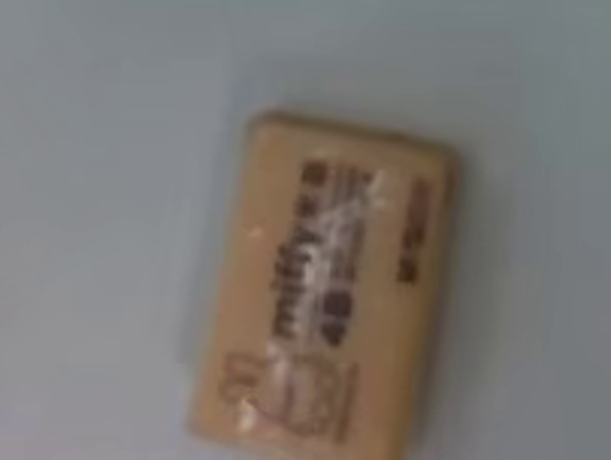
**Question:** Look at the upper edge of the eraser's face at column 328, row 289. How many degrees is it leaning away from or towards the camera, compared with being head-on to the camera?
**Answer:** towards by 8 deg

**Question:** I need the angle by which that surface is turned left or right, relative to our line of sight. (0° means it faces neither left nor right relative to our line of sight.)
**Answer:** left by 11 deg

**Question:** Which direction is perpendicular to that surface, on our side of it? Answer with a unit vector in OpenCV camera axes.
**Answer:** (-0.21, 0.11, -0.97)

